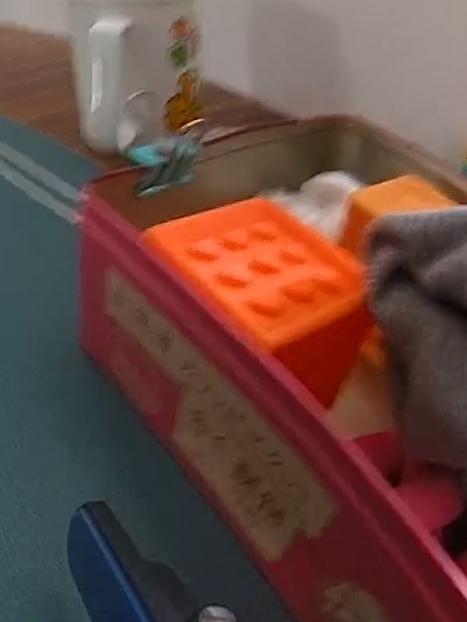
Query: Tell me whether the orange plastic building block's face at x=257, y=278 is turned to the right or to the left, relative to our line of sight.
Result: Right
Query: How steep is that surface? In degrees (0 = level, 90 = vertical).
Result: 3°
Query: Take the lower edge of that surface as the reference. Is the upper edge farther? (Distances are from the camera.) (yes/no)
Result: Yes
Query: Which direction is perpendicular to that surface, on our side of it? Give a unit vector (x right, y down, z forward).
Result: [0.22, -0.75, -0.63]
